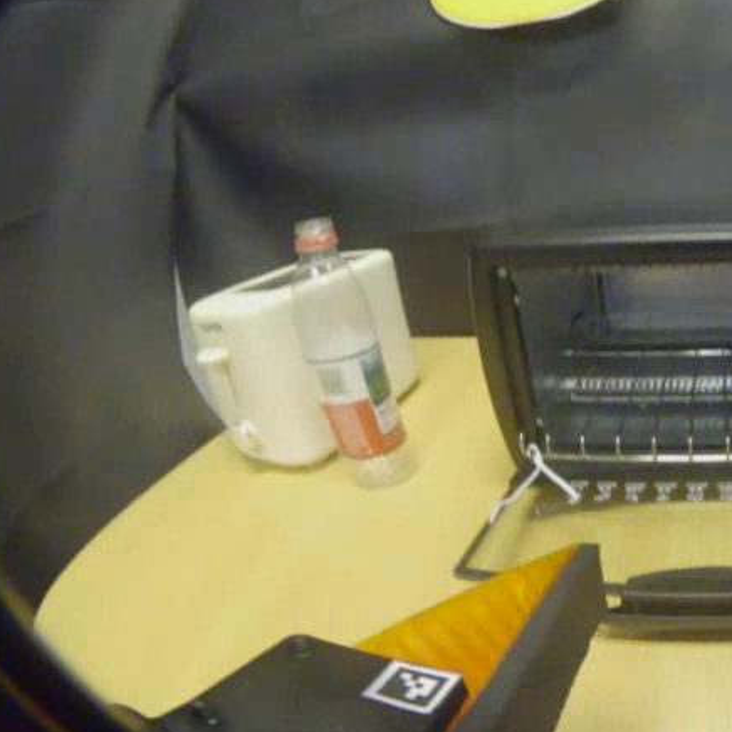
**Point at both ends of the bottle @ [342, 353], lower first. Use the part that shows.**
[389, 484] and [313, 218]

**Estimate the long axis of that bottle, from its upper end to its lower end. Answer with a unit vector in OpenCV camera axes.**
x=0.25, y=0.93, z=0.28

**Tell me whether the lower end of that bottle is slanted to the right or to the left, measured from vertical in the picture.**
Right.

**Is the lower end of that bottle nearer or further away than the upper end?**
Further away.

